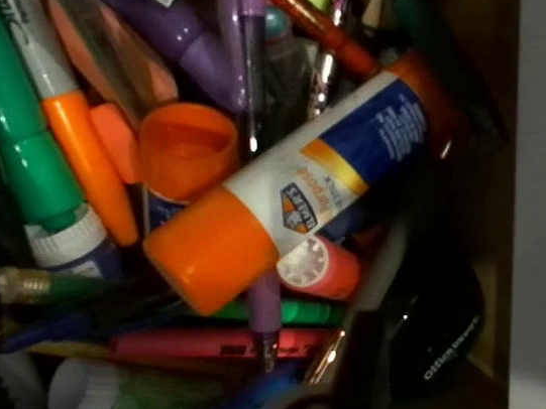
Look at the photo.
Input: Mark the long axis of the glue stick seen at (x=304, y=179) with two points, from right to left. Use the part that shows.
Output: (x=432, y=75) and (x=172, y=286)
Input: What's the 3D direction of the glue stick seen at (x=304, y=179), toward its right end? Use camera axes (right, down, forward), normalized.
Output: x=0.75, y=-0.62, z=0.23
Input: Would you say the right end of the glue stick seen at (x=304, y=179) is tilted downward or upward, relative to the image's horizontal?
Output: Up.
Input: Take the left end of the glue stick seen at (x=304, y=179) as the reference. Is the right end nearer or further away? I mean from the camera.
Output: Further away.
